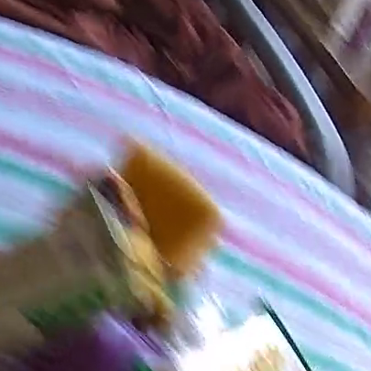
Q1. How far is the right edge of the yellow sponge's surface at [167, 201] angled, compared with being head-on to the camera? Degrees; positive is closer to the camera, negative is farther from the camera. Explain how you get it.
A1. Normal (right, down, forward): x=-0.02, y=-0.29, z=-0.96
Result: 3

